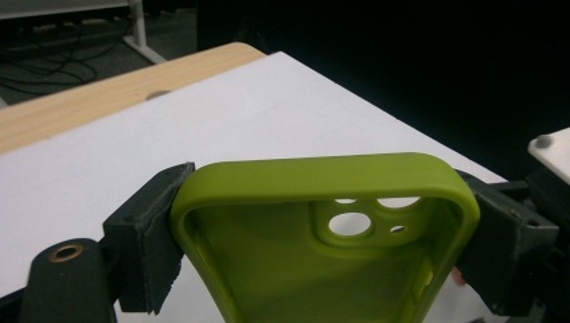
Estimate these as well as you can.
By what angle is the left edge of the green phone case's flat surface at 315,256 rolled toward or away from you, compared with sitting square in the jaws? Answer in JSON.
{"direction": "away", "degrees": 1}

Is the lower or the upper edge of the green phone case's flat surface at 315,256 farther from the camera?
The lower edge.

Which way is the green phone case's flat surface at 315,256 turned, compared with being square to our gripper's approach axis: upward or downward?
Down.

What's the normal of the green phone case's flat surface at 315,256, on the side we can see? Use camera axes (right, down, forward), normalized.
x=-0.01, y=0.58, z=-0.82

